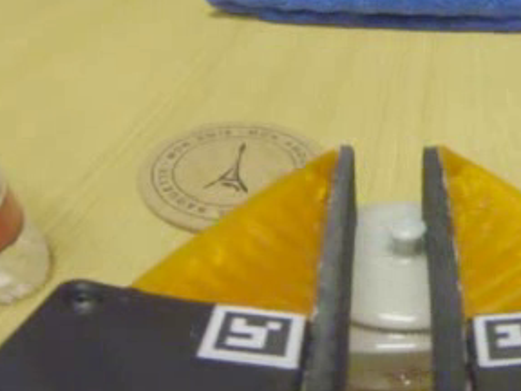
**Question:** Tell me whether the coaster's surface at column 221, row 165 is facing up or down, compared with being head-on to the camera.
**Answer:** Up.

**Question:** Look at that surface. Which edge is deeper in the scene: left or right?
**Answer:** The left edge.

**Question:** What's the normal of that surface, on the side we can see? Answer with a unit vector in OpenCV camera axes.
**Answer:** x=-0.11, y=-0.73, z=-0.67

